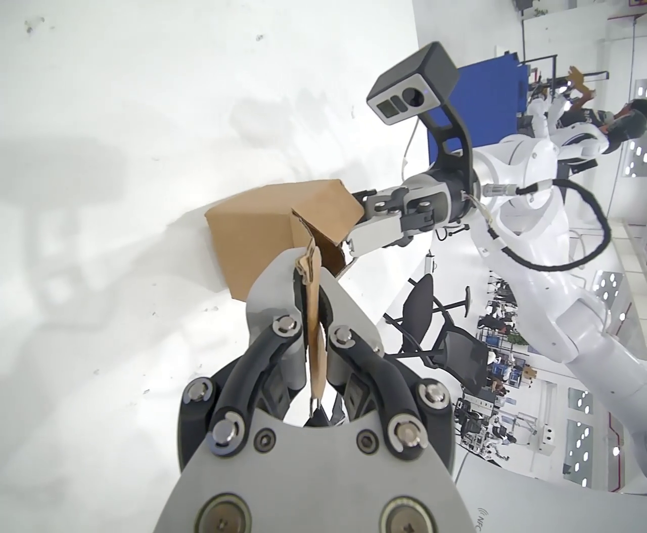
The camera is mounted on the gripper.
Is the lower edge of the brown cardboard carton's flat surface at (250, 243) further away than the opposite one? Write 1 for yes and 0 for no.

1

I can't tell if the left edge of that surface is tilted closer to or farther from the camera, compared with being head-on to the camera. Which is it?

farther from the camera

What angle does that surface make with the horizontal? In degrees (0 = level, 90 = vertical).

82°

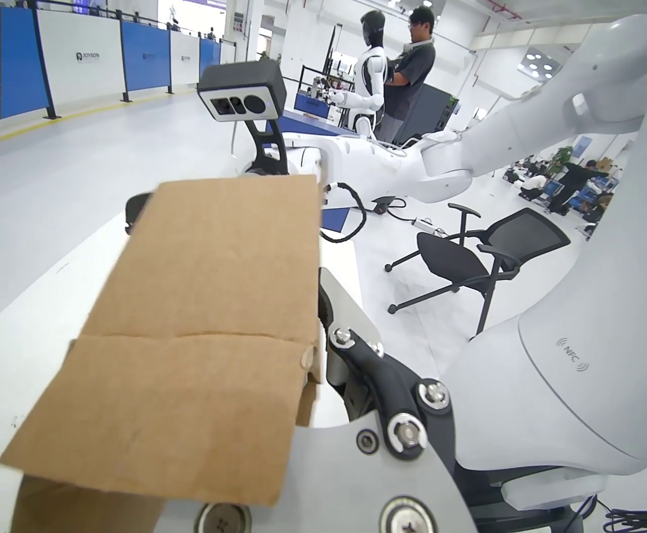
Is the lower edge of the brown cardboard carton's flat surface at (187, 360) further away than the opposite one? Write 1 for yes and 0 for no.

0

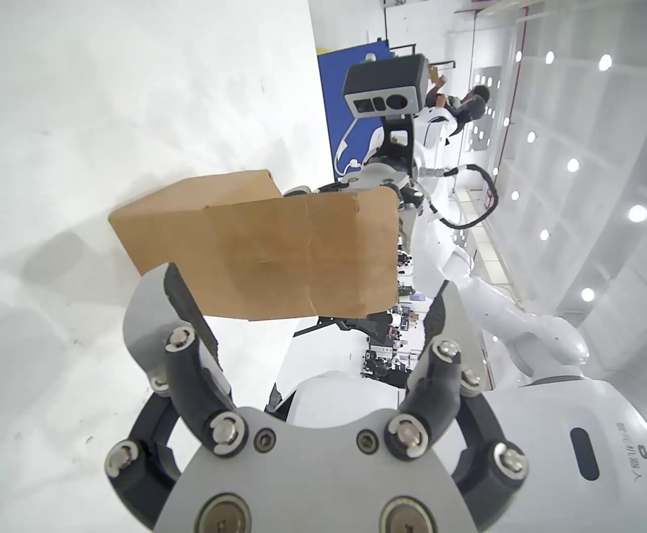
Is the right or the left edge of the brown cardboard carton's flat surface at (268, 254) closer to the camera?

the right edge

